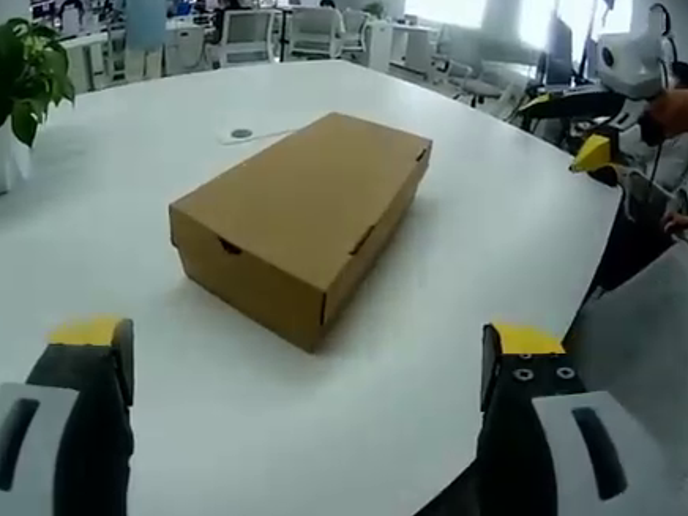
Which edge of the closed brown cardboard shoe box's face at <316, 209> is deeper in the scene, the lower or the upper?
The upper edge.

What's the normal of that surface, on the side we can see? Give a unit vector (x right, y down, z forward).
x=0.12, y=-0.70, z=-0.70

